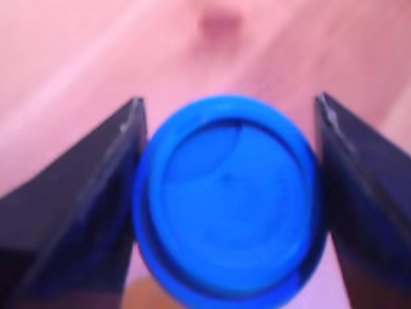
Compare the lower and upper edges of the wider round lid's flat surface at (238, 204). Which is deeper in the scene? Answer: the upper edge
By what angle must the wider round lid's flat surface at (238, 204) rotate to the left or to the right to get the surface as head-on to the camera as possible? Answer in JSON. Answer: {"turn": "left", "degrees": 7}
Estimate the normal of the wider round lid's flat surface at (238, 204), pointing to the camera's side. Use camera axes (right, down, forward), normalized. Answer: [0.07, -0.31, -0.95]
